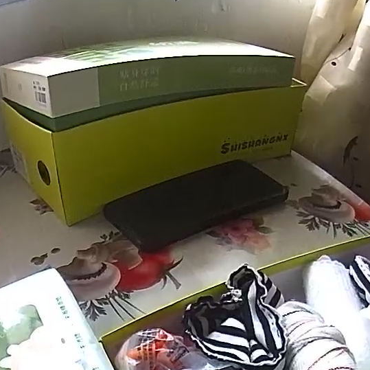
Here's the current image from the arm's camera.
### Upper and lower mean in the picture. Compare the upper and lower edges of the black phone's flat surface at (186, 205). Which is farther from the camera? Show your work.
Normal (right, down, forward): x=0.04, y=-0.83, z=-0.56
Result: the upper edge

